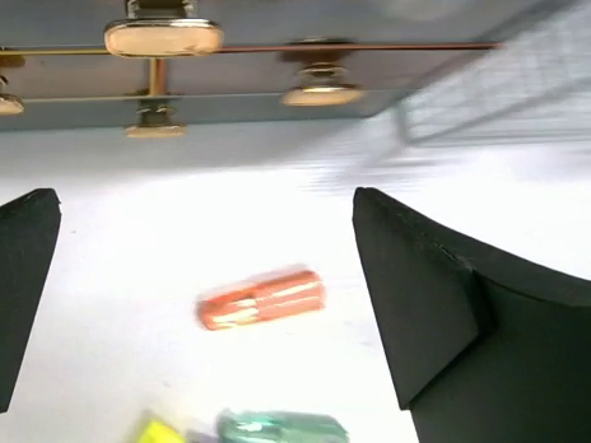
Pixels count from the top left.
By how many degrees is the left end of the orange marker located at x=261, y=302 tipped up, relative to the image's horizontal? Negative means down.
-15

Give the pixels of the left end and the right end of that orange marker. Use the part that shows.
x=199, y=318 and x=323, y=285

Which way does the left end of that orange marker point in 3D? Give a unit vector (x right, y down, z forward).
x=-0.95, y=0.24, z=-0.22

